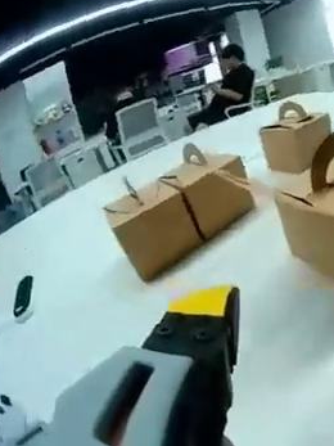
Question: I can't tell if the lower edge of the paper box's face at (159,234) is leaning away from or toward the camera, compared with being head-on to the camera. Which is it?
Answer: away from the camera

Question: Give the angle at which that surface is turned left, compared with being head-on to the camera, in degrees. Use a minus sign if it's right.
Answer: -20

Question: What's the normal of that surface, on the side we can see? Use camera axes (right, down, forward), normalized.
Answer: [0.35, 0.27, -0.89]

